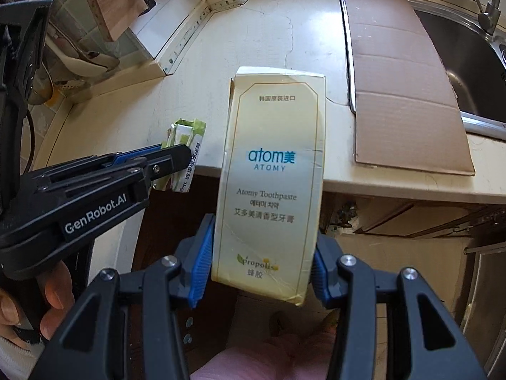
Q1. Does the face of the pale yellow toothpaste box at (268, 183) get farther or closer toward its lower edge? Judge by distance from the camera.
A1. closer

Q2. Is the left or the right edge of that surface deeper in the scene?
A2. left

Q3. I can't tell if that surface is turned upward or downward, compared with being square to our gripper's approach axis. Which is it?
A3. up

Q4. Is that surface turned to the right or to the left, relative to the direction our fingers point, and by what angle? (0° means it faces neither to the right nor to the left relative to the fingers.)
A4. 22 degrees left

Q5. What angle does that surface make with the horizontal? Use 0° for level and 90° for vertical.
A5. 11 degrees

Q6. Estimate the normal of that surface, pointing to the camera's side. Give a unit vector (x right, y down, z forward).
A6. [-0.36, -0.11, -0.93]

